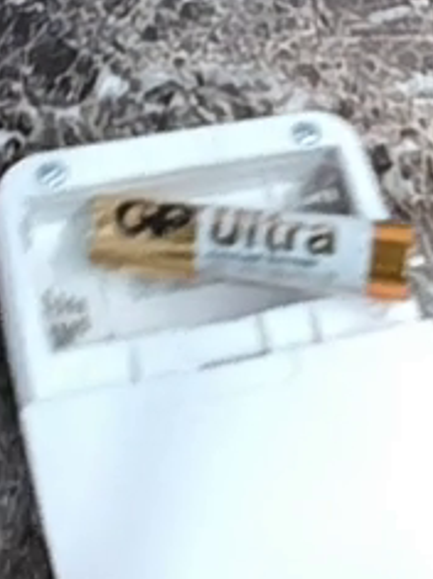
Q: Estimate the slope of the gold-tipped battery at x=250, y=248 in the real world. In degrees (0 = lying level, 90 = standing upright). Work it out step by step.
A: Ends: right x=412, y=263; left x=89, y=232
Axis, left to right (right, down, forward): (0.98, 0.10, -0.16)
Up: (0.10, -0.37, -0.92)
Result: 12 degrees
